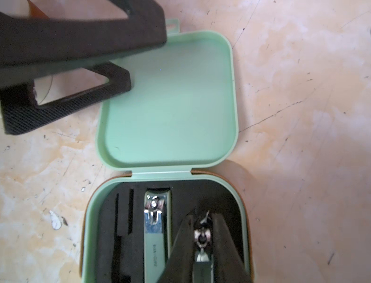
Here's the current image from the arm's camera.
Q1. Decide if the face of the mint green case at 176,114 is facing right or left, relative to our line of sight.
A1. left

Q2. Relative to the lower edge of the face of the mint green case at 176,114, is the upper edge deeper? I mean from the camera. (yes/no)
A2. yes

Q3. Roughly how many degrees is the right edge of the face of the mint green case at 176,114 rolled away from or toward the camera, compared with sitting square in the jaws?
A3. toward by 5°

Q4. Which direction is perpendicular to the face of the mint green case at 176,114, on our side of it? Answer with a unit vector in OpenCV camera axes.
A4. (-0.18, -0.19, -0.97)

